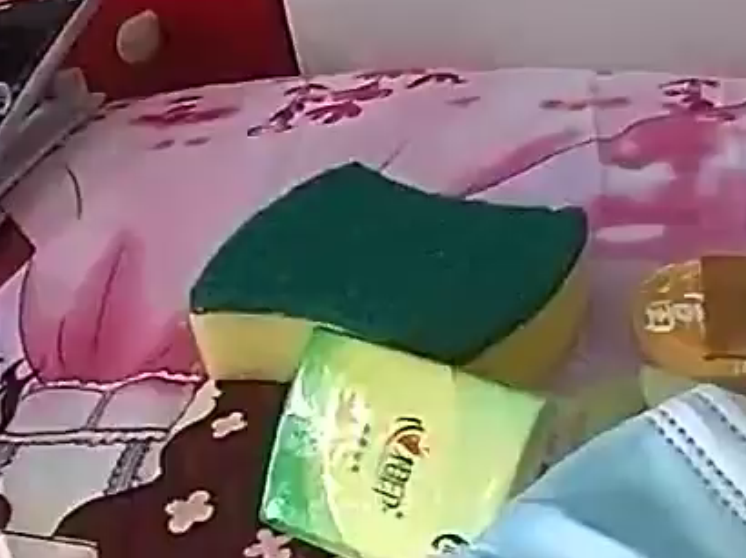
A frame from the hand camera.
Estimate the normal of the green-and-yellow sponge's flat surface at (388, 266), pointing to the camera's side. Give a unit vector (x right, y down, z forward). (-0.18, -0.80, -0.57)
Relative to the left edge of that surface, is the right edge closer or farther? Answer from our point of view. Closer.
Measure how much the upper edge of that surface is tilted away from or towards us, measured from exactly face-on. Away by 55°.
